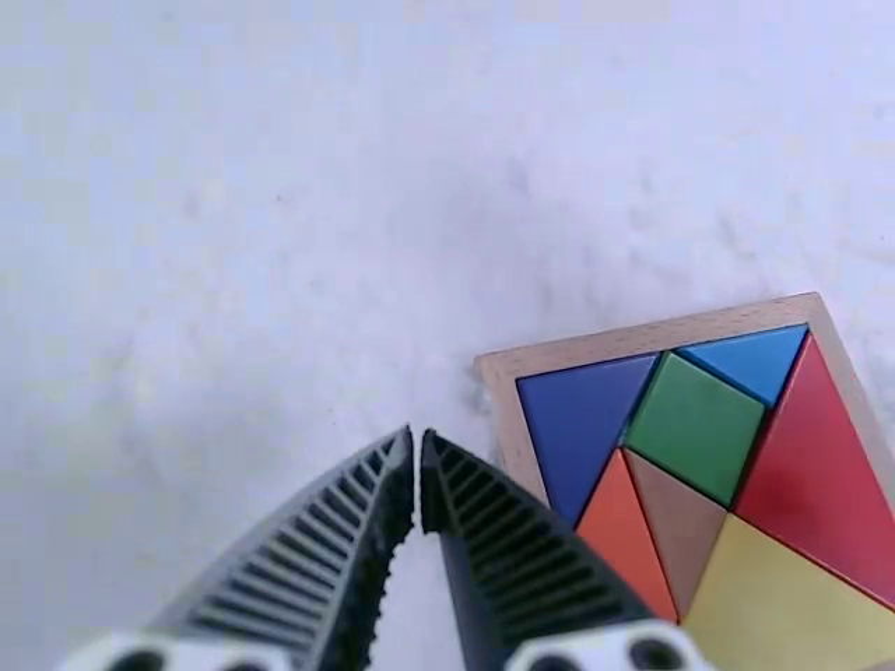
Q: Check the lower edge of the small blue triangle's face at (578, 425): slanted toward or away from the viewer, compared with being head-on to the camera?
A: Toward
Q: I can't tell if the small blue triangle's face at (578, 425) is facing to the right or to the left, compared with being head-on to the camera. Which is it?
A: Right
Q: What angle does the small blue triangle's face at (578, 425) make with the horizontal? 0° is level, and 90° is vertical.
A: 2 degrees
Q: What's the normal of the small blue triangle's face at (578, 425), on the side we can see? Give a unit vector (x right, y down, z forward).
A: x=0.08, y=-0.37, z=-0.92
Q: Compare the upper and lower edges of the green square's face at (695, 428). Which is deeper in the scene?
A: Upper
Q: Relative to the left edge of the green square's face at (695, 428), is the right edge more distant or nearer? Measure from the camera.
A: More distant
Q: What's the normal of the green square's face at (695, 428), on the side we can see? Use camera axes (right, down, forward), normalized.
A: x=0.12, y=-0.36, z=-0.93
